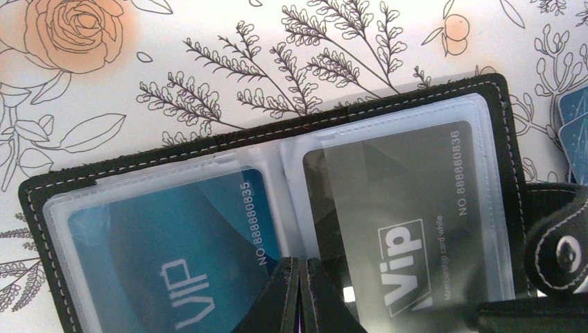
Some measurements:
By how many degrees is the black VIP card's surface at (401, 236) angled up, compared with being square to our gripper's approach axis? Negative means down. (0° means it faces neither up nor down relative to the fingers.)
21
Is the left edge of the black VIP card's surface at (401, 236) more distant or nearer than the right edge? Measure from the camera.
Nearer.
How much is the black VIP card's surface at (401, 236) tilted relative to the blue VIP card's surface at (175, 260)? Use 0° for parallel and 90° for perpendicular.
2°.
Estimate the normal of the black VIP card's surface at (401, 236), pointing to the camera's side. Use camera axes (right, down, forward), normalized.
[0.12, 0.07, -0.99]
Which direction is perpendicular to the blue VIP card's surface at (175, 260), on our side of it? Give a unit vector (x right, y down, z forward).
[0.14, 0.05, -0.99]
